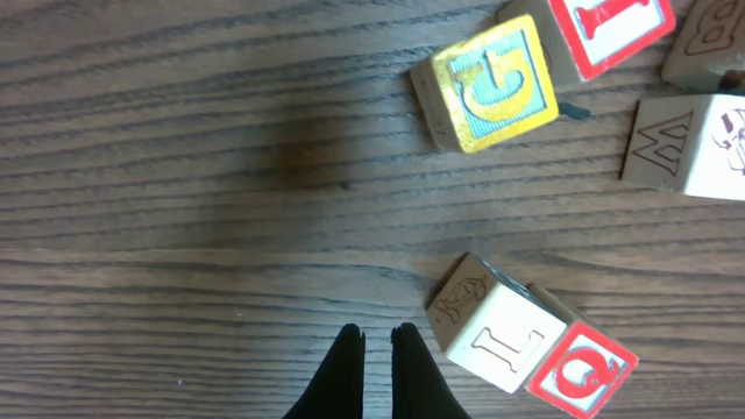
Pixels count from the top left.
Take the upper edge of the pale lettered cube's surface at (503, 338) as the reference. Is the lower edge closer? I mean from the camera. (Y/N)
N
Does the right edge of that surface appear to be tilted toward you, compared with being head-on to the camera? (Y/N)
N
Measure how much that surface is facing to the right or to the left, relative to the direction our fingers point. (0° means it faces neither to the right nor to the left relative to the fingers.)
5° to the right.
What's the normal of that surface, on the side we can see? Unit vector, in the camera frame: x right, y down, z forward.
[0.08, 0.18, -0.98]
